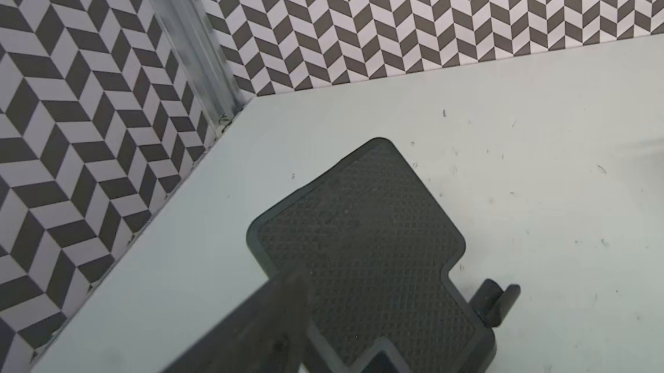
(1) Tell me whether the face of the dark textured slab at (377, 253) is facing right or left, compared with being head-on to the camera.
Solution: right
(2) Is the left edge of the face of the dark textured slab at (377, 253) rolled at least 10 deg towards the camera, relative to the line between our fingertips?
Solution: yes
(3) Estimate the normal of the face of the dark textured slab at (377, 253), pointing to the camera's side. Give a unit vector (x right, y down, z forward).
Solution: [0.12, -0.25, -0.96]
